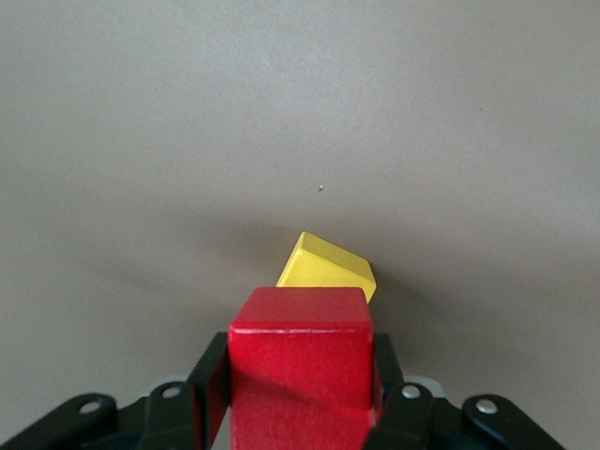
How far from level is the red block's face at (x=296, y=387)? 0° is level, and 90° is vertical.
6 degrees.
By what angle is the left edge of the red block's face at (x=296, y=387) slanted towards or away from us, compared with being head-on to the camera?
Away from us by 6 degrees.
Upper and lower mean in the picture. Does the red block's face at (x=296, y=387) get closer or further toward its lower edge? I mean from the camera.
Further.
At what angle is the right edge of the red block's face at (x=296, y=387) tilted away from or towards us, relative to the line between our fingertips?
Towards us by 1 degree.
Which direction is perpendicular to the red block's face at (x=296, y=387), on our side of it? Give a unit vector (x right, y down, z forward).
(-0.09, 0.11, -0.99)
